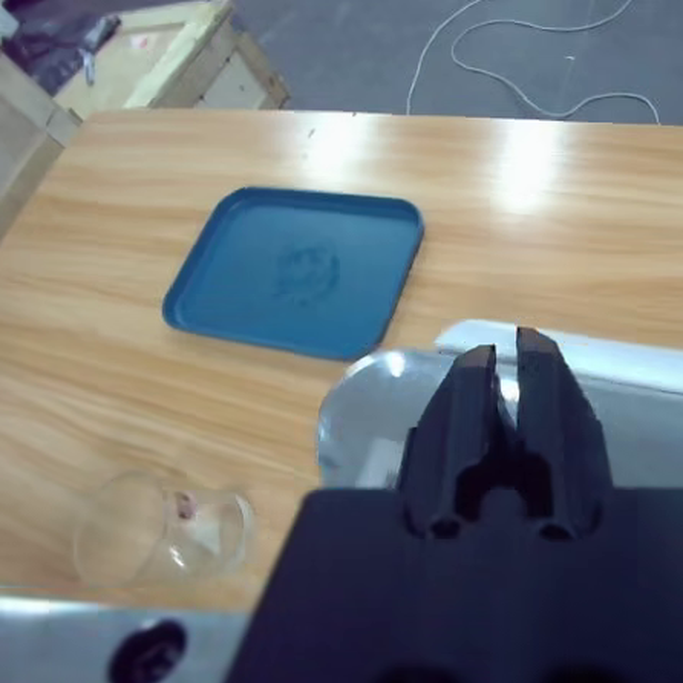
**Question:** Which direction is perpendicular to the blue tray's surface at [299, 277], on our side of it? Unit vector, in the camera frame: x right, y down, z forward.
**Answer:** (-0.47, -0.43, -0.77)

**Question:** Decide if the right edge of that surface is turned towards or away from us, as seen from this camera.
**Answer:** towards us

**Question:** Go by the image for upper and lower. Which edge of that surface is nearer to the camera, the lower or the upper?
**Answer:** the lower edge

